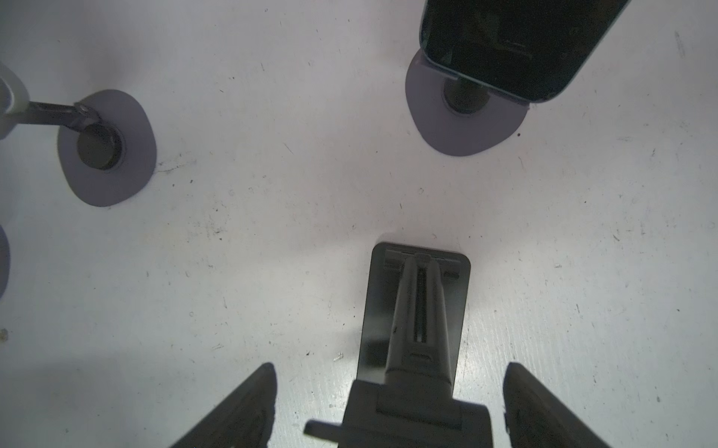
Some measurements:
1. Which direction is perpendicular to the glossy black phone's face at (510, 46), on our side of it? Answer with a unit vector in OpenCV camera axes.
(-0.33, 0.76, -0.56)
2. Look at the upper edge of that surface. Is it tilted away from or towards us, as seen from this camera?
towards
